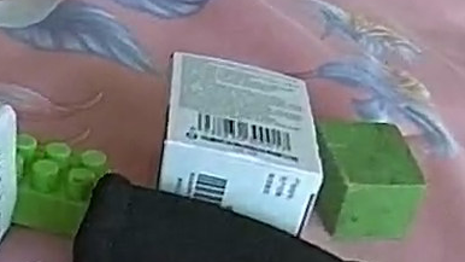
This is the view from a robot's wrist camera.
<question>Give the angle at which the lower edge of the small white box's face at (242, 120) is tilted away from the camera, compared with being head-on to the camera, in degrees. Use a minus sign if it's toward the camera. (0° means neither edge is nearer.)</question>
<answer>-57</answer>
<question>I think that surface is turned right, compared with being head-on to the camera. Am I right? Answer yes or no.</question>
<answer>Yes</answer>
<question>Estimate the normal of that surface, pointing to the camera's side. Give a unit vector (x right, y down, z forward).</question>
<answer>(0.22, -0.81, -0.55)</answer>
